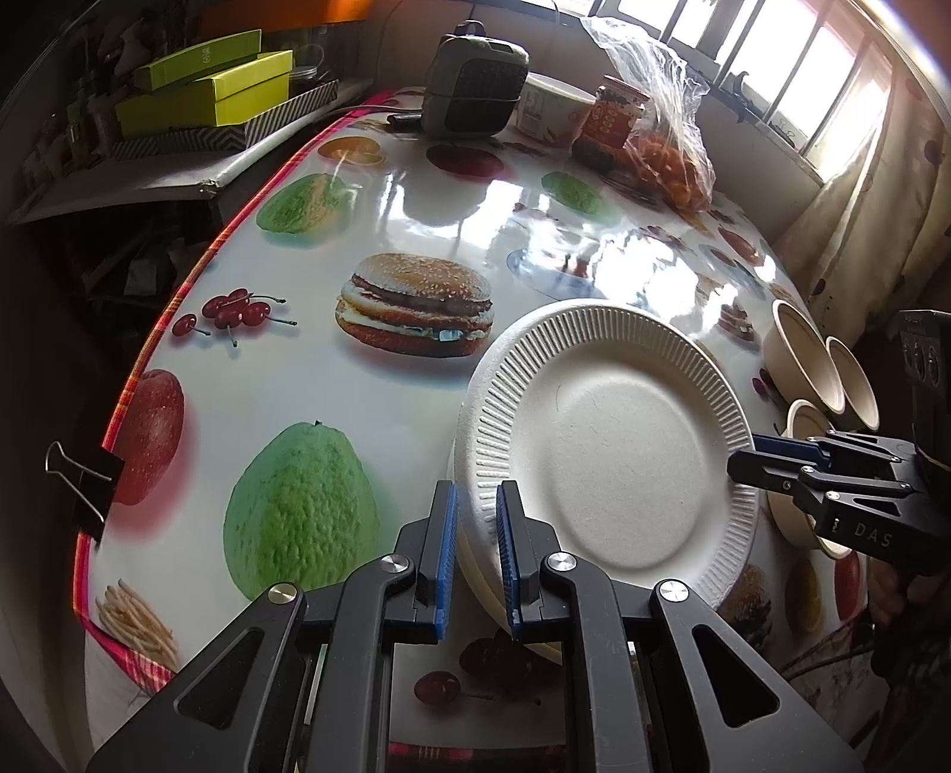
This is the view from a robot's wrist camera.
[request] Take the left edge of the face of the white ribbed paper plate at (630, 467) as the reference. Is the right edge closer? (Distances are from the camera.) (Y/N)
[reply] N
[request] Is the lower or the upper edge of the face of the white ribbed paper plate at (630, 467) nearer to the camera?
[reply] lower
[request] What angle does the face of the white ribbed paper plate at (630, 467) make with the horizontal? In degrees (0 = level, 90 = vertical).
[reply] 4 degrees
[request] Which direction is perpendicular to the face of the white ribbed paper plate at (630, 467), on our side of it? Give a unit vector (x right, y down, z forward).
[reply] [0.21, -0.43, -0.88]
